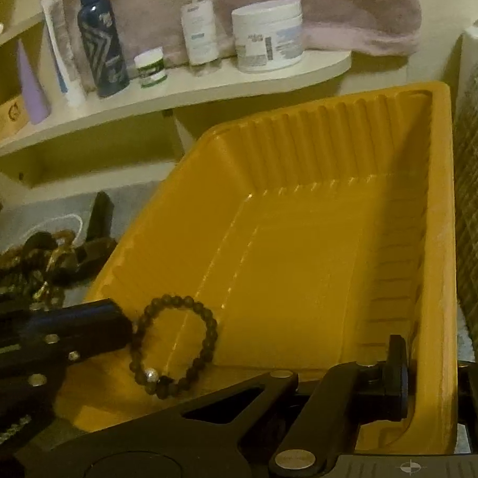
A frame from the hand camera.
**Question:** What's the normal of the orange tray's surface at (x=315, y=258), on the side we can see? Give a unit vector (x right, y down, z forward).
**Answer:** (-0.46, -0.71, -0.54)

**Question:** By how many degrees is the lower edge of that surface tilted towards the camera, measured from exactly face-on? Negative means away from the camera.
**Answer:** 46

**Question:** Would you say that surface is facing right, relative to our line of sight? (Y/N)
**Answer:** N

